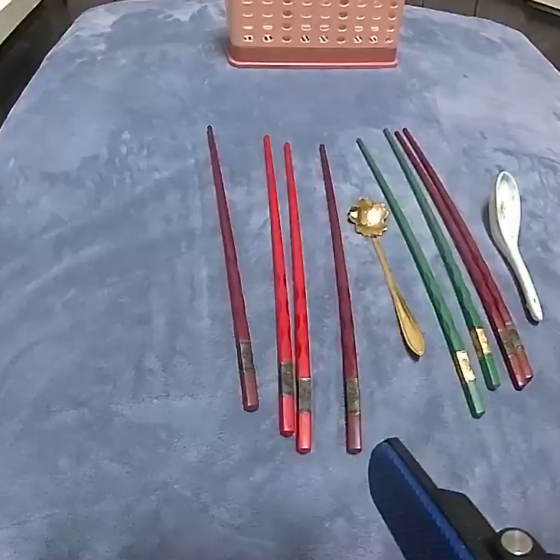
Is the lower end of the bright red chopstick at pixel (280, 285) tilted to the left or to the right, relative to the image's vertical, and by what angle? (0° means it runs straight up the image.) To the right by 4°
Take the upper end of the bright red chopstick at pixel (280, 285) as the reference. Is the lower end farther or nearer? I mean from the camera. Nearer
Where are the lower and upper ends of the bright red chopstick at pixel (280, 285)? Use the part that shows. (287, 436) and (265, 135)
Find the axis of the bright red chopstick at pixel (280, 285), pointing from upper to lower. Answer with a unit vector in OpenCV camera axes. [0.06, 0.80, -0.60]
